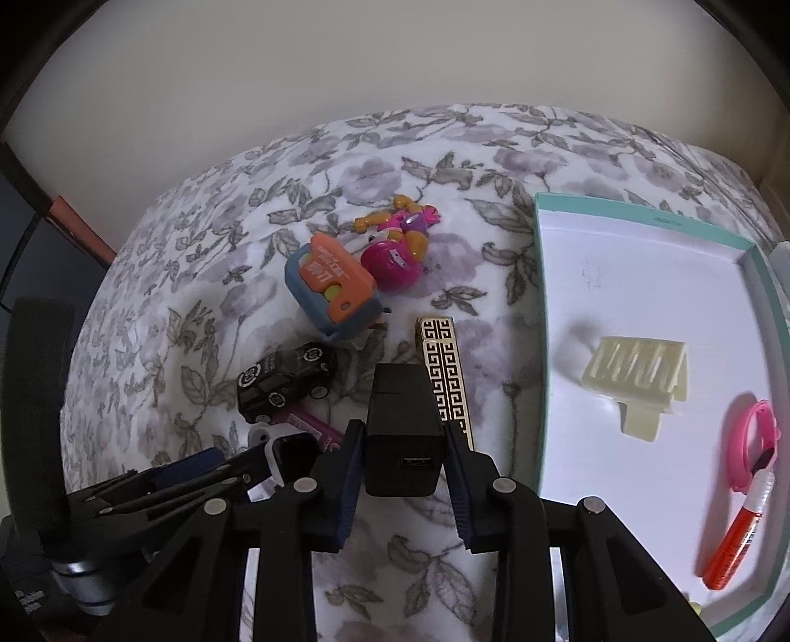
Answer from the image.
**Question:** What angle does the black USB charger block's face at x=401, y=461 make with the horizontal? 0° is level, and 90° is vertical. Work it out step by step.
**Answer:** Normal (right, down, forward): x=0.05, y=0.41, z=-0.91
Up: x=-0.27, y=-0.46, z=-0.85
Result: 55 degrees.

